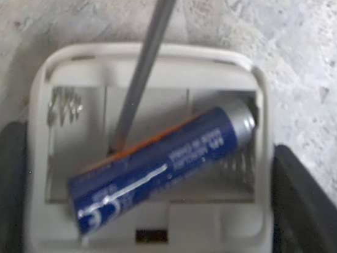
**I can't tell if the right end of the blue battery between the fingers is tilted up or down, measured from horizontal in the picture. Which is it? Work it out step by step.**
Ends: right x=252, y=113; left x=73, y=209
Result: Up.

